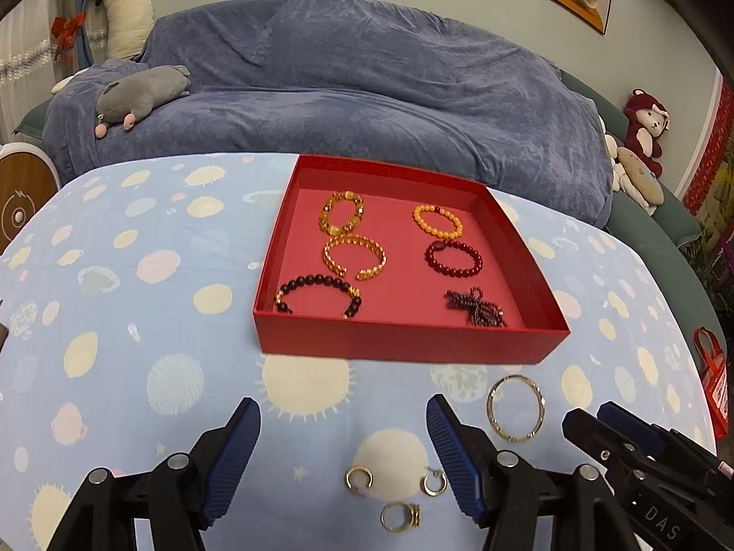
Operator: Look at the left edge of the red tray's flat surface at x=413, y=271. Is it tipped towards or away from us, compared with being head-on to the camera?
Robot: towards
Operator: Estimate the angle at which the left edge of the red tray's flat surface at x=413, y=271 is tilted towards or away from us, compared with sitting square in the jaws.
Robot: towards by 5°
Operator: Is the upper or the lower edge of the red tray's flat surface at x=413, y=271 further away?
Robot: upper
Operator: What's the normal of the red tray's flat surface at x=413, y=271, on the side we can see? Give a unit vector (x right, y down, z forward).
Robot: x=0.17, y=-0.70, z=-0.70
